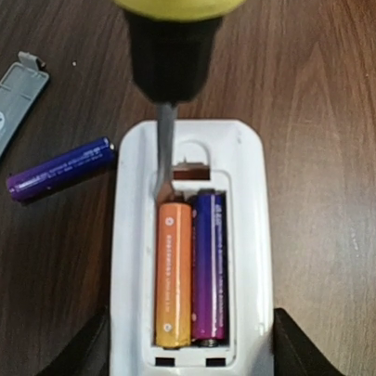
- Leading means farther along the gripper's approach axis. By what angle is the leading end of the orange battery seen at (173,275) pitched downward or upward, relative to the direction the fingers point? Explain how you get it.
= Ends: upper (174,202); lower (172,347)
Axis, lower to upper (right, down, forward): [0.01, -0.94, 0.34]
Fingers: [0.01, -0.48, 0.88]
Result: up by 41 deg
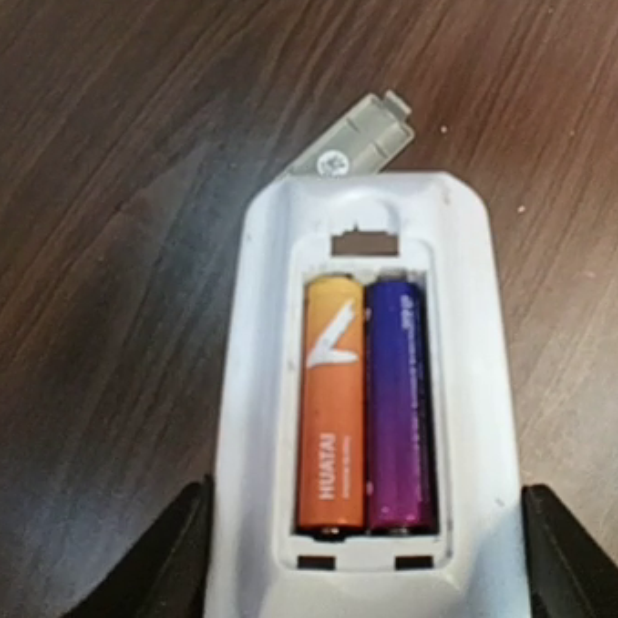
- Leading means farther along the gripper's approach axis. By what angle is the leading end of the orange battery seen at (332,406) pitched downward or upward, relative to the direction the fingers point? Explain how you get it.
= Ends: upper (335,277); lower (329,534)
Axis, lower to upper (right, down, forward): [0.05, -0.88, 0.48]
Fingers: [0.08, -0.57, 0.82]
Result: up by 27 deg
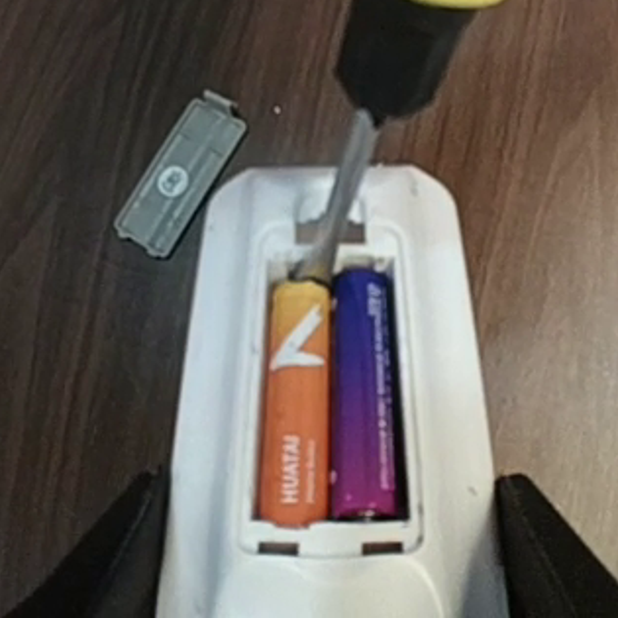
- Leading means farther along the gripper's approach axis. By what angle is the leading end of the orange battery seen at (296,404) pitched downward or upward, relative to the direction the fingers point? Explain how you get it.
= Ends: upper (301,282); lower (292,526)
Axis, lower to upper (right, down, forward): [0.02, -0.83, 0.56]
Fingers: [0.03, -0.60, 0.80]
Result: up by 20 deg
